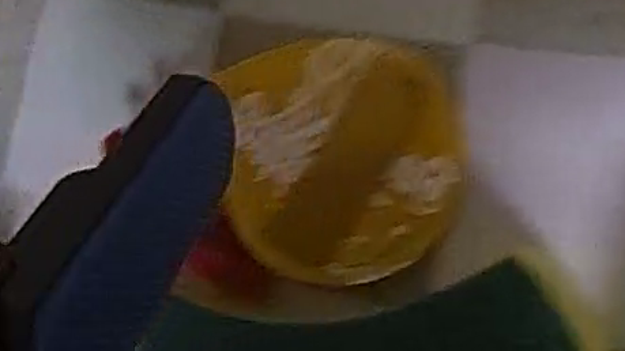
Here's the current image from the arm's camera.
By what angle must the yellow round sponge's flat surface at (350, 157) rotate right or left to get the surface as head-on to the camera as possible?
Turn it 23° right.

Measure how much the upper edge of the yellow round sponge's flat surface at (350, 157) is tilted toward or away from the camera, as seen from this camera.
6° away from the camera.

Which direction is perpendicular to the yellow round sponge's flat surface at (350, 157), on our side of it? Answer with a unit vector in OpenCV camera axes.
(-0.43, -0.07, -0.90)

